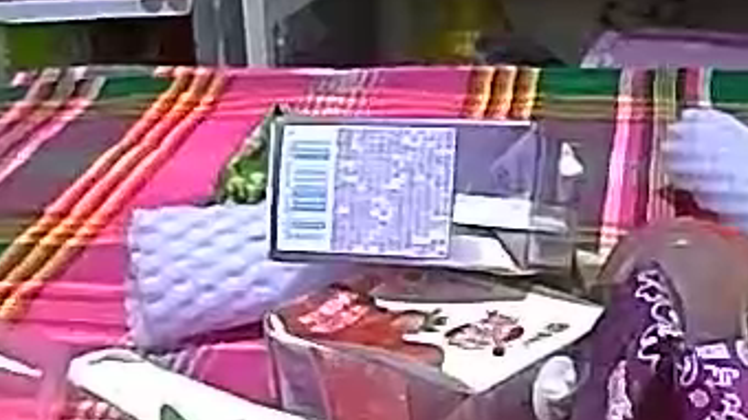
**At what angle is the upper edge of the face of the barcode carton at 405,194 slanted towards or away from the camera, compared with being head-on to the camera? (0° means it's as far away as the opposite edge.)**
Away by 4°

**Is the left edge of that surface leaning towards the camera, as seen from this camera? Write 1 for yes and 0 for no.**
0

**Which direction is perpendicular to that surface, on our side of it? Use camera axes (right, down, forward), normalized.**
(-0.35, -0.06, -0.93)

